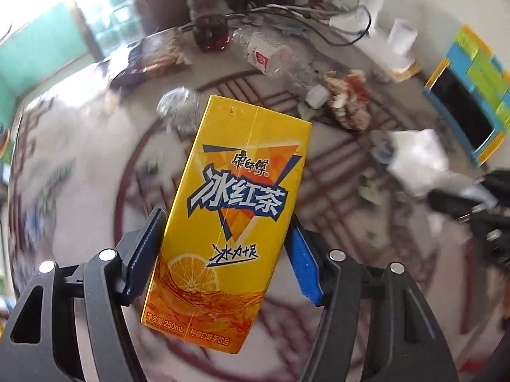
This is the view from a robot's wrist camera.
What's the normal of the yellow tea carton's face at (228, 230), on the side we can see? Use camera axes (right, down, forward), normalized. (0.11, -0.08, -0.99)
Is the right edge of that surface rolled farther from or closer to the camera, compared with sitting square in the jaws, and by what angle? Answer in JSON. {"direction": "closer", "degrees": 3}
